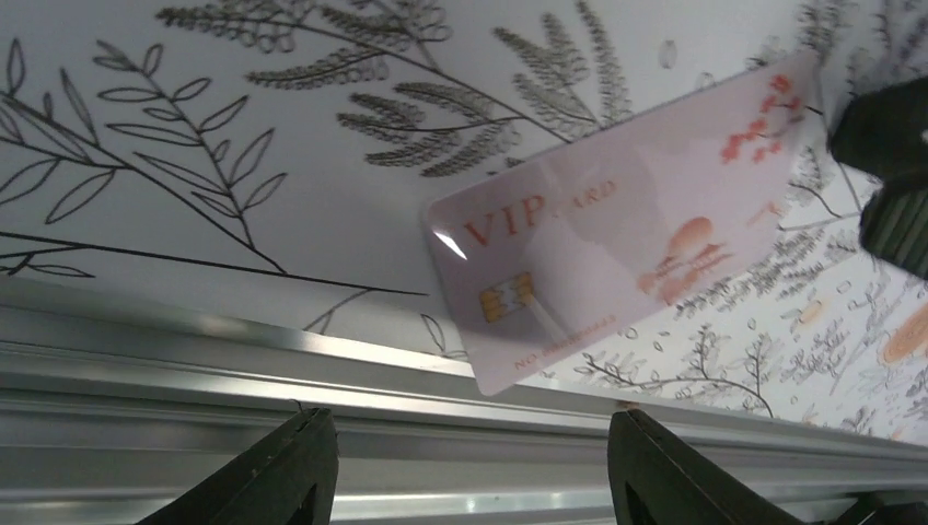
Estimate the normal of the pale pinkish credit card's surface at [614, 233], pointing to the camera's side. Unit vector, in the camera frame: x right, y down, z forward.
x=0.36, y=0.53, z=-0.77

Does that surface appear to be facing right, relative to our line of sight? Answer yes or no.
yes

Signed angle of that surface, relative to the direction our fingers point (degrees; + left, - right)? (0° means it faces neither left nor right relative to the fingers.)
-22

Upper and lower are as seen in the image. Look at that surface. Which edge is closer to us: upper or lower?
upper

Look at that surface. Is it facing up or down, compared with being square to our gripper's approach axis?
down

